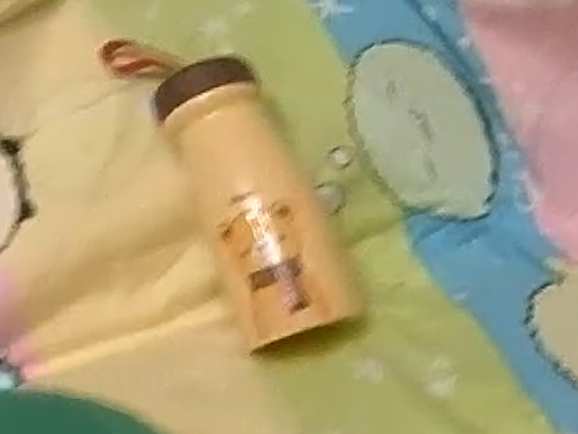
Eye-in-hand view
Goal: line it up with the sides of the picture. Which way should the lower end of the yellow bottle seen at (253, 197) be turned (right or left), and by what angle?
turn it 25° left
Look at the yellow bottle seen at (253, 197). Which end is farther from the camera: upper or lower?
upper
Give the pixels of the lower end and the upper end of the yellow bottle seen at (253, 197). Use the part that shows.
(310, 335) and (185, 66)
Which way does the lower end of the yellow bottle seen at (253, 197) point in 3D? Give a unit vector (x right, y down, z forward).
(0.38, 0.87, -0.30)
